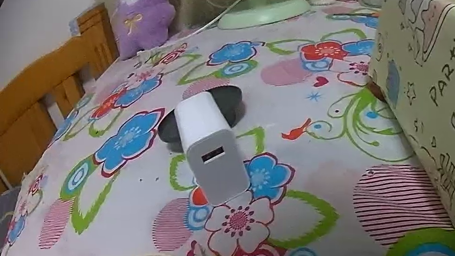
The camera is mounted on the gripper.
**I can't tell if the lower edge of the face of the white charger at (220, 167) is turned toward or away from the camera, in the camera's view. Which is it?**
Away.

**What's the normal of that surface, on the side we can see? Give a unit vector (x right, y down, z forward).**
x=0.27, y=0.43, z=-0.86

